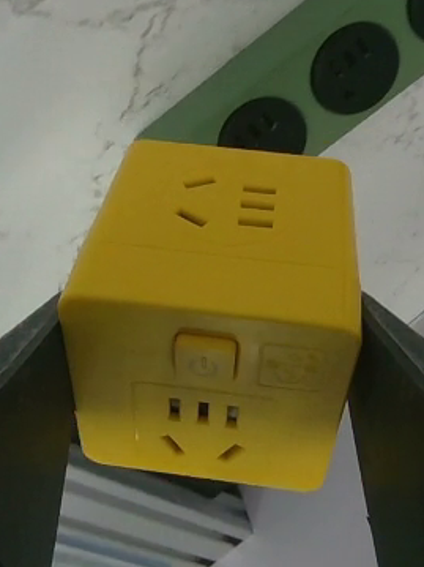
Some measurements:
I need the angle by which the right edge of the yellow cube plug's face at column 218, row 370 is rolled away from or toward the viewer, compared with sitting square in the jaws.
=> 6° toward
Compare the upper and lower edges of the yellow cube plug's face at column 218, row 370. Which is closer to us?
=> upper
